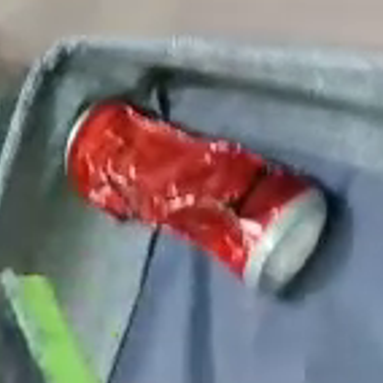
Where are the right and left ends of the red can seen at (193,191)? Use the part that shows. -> (315,246) and (71,136)
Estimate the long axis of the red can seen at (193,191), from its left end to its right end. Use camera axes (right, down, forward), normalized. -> [0.77, 0.34, -0.53]
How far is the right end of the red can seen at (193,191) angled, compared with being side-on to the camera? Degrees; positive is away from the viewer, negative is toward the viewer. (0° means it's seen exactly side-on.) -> -33
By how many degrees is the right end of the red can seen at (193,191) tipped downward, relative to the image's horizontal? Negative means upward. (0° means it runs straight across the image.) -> 24
